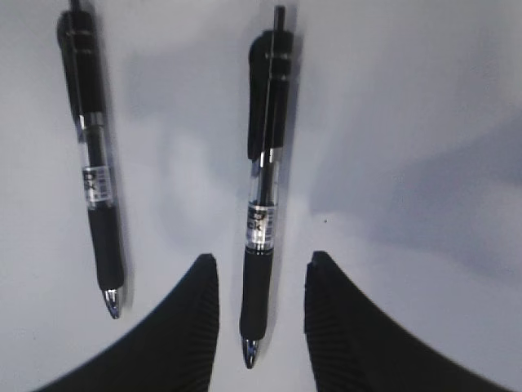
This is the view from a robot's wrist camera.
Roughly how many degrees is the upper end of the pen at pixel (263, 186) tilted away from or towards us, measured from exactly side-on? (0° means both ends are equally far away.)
Towards us by 13°.
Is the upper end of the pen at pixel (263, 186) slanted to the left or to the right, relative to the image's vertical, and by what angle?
To the right by 4°.
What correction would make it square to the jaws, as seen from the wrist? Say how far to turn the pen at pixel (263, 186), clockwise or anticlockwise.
Turn it anticlockwise by 4°.
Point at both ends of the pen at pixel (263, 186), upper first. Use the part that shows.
(275, 5) and (250, 368)
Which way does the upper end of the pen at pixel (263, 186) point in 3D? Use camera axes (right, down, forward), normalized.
(0.07, -0.97, -0.22)
